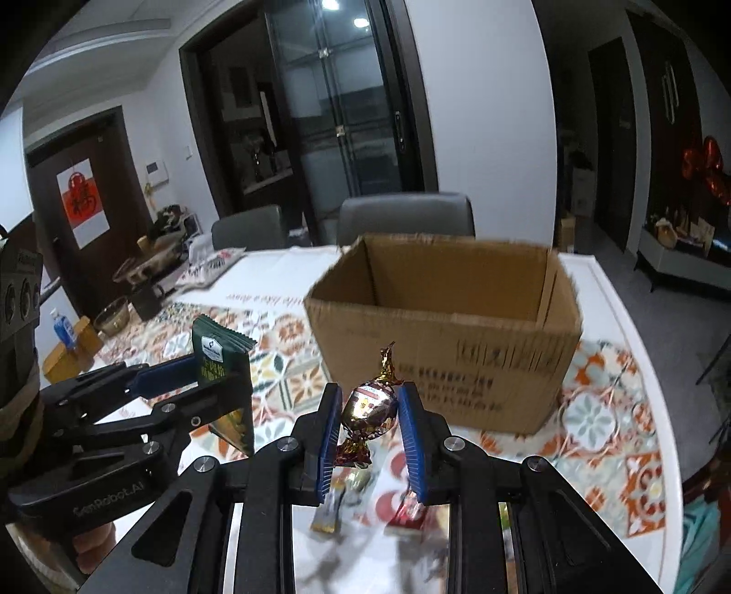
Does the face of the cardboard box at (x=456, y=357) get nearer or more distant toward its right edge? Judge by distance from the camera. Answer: Nearer.
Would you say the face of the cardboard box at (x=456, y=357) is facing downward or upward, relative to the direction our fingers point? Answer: Down.
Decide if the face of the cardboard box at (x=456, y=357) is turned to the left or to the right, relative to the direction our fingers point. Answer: Left.
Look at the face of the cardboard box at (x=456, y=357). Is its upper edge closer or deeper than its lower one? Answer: Closer.
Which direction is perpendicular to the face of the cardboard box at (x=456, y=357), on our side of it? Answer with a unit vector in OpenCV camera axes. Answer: [-0.39, 0.58, -0.72]
